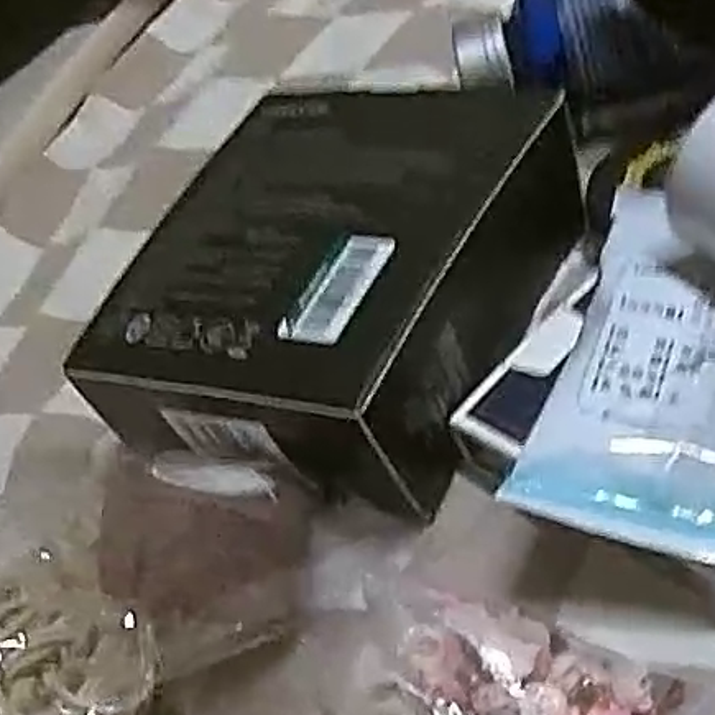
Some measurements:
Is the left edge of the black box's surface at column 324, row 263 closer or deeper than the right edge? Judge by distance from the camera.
deeper
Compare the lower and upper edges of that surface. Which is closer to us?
the lower edge
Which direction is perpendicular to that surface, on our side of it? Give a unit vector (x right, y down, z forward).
(-0.39, -0.61, -0.69)
